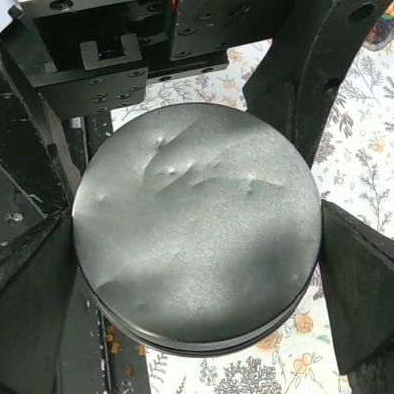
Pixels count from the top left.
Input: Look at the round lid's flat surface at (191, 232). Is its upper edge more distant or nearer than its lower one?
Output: more distant
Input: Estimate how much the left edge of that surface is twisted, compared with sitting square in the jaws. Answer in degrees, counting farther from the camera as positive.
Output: -2
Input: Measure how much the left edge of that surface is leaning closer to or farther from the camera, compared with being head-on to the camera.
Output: 1° closer to the camera
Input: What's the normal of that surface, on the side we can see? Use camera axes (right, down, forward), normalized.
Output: x=0.02, y=-0.34, z=-0.94
